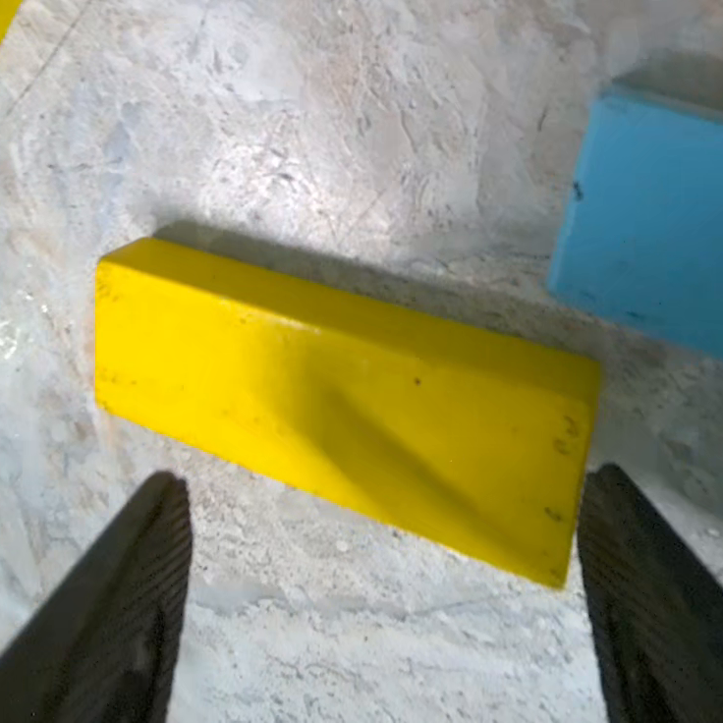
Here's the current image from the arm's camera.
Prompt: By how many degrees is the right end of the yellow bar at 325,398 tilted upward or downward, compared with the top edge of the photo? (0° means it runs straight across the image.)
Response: 20 degrees downward.

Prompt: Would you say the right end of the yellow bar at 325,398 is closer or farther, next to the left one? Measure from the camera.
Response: Closer.

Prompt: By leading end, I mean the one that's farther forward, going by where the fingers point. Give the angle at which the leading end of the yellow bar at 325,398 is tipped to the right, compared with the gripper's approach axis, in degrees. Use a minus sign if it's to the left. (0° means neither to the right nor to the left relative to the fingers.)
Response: -69

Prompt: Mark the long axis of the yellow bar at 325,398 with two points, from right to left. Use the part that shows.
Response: 584,492 and 79,308

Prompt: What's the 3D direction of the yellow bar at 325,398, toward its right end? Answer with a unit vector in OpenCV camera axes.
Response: [0.93, 0.28, -0.23]

